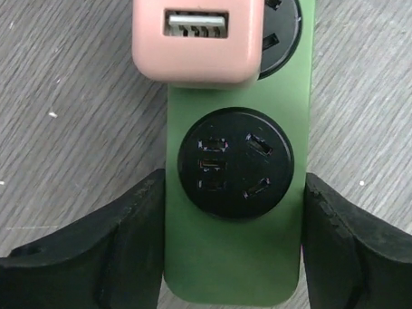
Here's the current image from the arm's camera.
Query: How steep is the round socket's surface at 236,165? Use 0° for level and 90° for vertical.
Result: 0°
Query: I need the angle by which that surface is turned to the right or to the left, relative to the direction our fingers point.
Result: Right by 2°
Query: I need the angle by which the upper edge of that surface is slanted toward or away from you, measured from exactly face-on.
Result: Toward by 10°
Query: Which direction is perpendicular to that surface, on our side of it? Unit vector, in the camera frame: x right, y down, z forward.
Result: x=-0.06, y=0.15, z=-0.99
